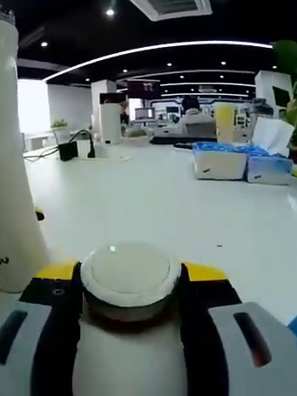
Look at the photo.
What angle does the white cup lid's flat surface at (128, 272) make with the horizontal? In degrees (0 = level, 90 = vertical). 7 degrees
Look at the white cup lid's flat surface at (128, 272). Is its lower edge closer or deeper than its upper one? Closer
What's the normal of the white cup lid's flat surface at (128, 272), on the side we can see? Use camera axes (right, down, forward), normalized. [0.04, -0.86, -0.50]
